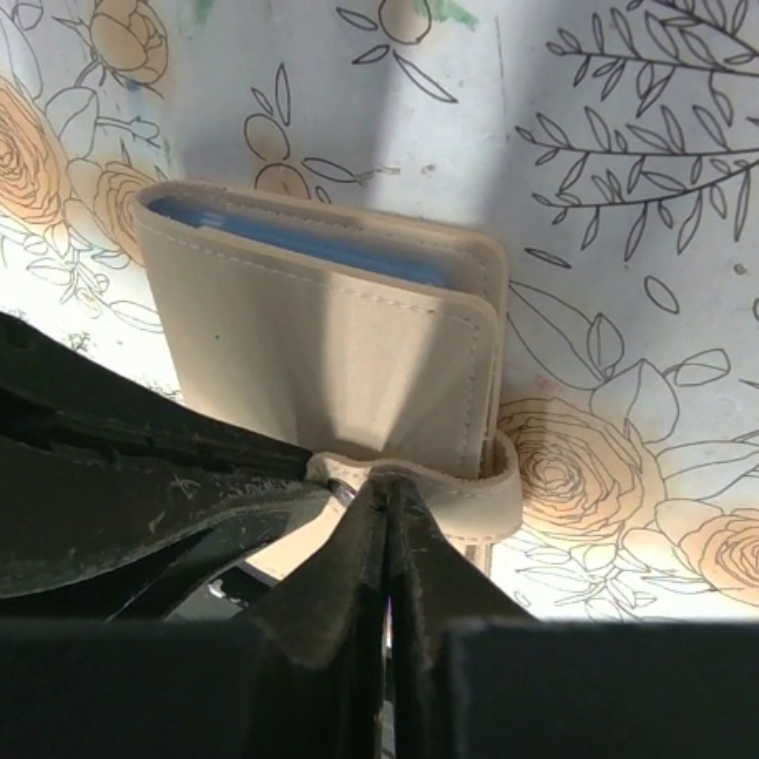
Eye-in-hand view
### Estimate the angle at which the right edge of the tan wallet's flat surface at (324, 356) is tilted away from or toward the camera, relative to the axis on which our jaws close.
toward the camera by 26 degrees

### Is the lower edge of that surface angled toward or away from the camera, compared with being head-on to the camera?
away from the camera

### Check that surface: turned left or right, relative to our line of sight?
left

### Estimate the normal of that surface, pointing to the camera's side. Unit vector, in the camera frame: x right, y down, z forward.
x=-0.45, y=0.56, z=-0.69

